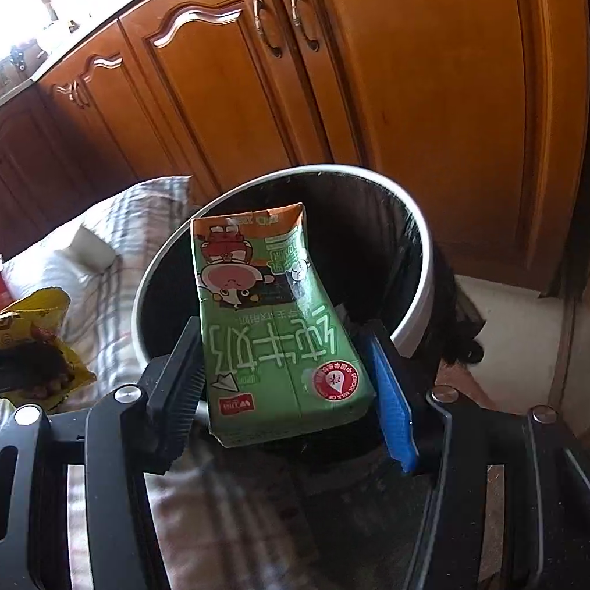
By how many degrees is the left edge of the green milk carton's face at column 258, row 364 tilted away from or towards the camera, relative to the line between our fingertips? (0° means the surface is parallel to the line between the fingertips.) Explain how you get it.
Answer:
Normal (right, down, forward): [-0.02, -0.57, -0.82]
Line between the fingertips: [1.00, 0.00, 0.04]
Result: Away by 3 degrees.
